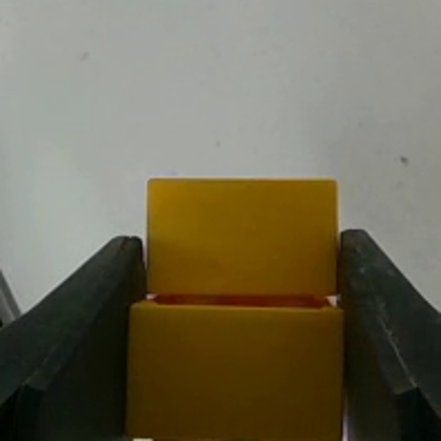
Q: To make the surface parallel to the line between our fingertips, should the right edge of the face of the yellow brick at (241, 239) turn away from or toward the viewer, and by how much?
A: 0°
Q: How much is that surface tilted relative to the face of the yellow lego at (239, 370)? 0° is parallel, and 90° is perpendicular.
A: 12°
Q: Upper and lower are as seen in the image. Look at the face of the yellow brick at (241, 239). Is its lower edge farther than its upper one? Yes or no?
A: no
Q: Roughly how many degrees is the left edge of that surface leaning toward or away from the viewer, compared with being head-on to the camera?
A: away by 3°
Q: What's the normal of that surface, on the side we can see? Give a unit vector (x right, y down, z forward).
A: [-0.07, -0.27, -0.96]
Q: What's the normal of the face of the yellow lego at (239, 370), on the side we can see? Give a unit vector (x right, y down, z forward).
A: [-0.02, -0.07, -1.00]
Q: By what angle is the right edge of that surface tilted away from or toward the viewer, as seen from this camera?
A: 0°
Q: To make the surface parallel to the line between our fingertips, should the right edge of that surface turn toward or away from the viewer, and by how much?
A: turn it toward the viewer by 3°
